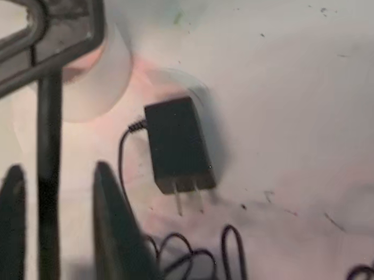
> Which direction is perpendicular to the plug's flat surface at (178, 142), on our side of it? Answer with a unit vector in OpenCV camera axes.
(-0.16, -0.40, -0.90)
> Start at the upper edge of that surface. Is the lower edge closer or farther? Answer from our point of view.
closer
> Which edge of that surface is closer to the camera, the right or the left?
right
